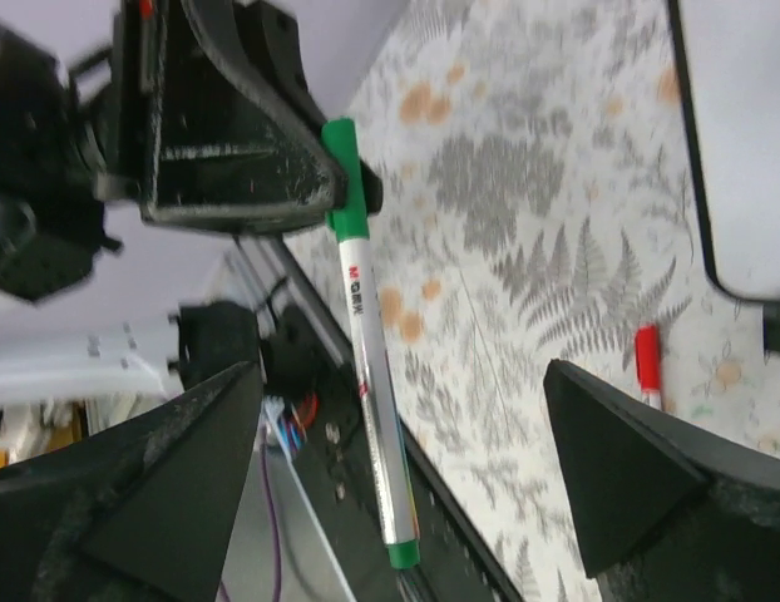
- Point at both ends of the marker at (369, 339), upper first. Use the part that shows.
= (338, 119) and (402, 569)
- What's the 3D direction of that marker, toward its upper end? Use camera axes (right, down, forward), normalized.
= x=-0.15, y=-0.96, z=0.24
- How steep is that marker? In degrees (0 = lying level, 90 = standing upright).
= 10 deg
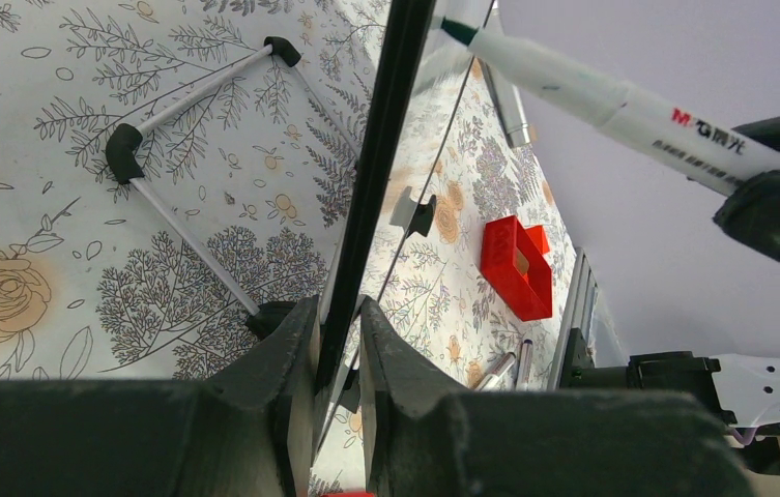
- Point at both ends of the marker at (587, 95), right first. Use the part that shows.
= (761, 183) and (443, 20)
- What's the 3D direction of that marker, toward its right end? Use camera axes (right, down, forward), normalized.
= x=0.88, y=0.47, z=0.05
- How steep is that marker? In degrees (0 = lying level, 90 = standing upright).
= 34 deg
